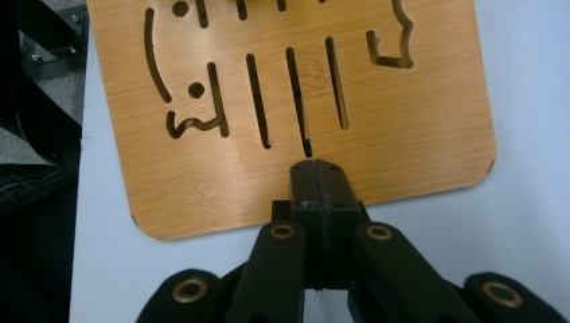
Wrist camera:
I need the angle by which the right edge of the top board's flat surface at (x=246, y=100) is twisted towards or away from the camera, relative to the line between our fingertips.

5 degrees towards the camera.

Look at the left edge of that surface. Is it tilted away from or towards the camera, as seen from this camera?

Away from the camera.

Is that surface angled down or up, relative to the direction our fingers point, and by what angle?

24 degrees up.

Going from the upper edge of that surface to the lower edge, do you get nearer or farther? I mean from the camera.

Nearer.

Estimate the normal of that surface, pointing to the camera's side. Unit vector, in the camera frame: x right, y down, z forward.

[-0.07, -0.10, -0.99]

